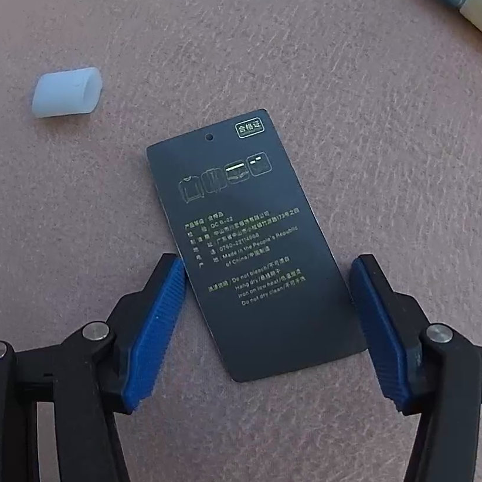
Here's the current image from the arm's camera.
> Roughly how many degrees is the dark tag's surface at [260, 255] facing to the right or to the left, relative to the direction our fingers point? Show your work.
Normal (right, down, forward): [-0.07, -0.12, -0.99]
Fingers: [0.06, -0.44, 0.89]
Result: 0°
